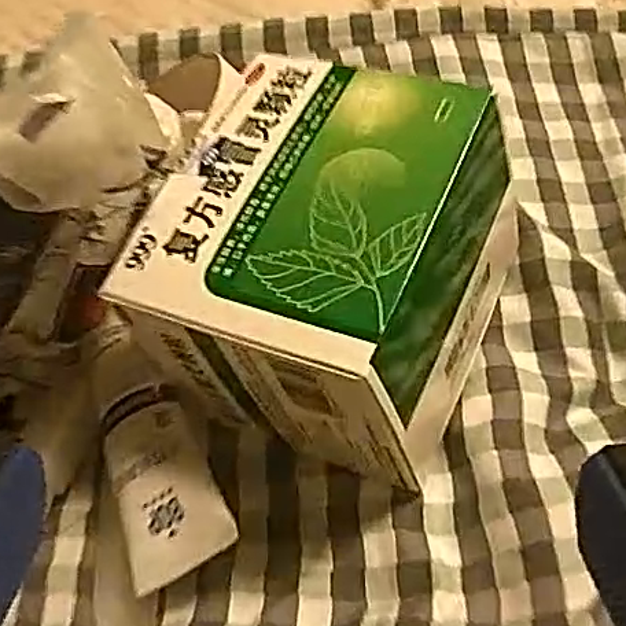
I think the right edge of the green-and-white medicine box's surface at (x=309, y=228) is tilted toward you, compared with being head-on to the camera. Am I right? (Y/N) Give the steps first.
Normal (right, down, forward): [-0.24, -0.50, -0.83]
Result: Y
